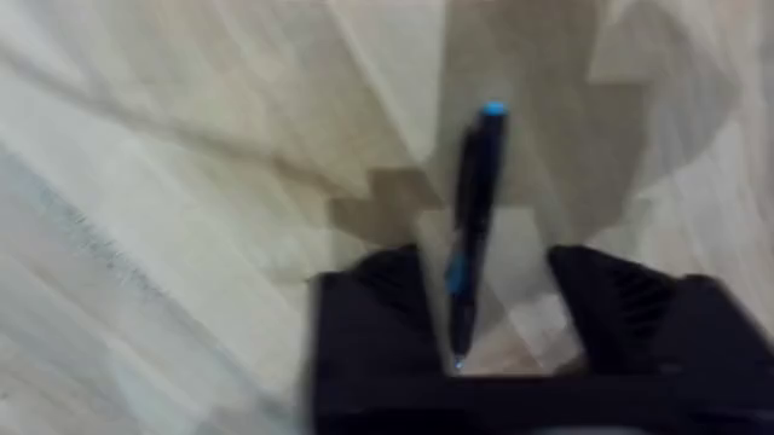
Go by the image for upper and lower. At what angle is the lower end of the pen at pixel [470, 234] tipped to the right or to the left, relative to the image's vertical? Left by 7°
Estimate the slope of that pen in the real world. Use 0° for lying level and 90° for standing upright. 2°
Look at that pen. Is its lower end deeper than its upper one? Yes
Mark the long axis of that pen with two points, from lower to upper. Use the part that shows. [453, 368] and [487, 101]
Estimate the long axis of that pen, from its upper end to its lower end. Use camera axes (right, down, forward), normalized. [0.00, 0.85, 0.52]
